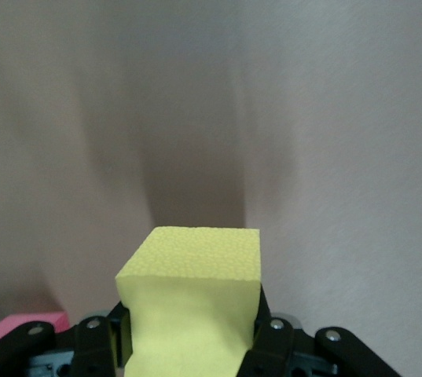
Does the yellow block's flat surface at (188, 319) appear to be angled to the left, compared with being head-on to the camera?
Yes.

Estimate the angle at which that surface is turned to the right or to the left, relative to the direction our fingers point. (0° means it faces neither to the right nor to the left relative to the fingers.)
Left by 5 degrees.

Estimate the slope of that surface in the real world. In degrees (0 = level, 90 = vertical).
6 degrees.

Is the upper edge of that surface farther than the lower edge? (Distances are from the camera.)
No.

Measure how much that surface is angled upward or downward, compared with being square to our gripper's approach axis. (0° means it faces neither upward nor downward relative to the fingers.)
Down by 7 degrees.

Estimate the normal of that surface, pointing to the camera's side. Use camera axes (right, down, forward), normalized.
(-0.11, 0.20, -0.97)

